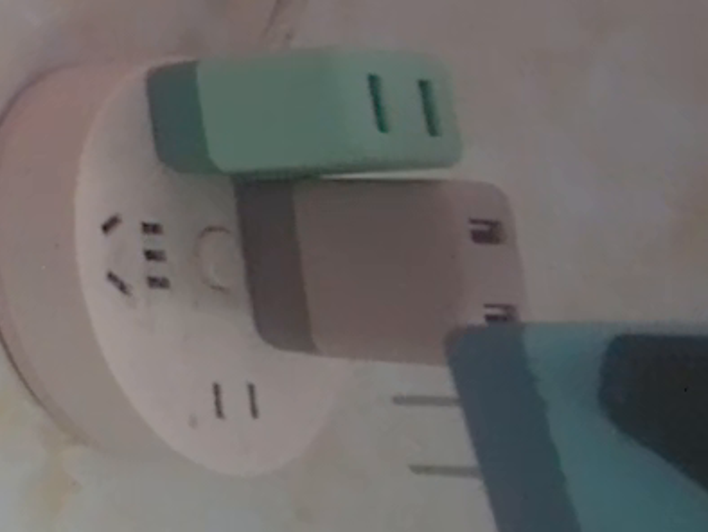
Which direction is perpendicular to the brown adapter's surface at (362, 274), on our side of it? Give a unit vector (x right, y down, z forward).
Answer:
x=-0.51, y=0.06, z=-0.86
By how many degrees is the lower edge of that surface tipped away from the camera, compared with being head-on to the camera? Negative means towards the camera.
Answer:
4
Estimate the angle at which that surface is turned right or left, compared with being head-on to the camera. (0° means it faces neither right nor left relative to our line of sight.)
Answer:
31° left
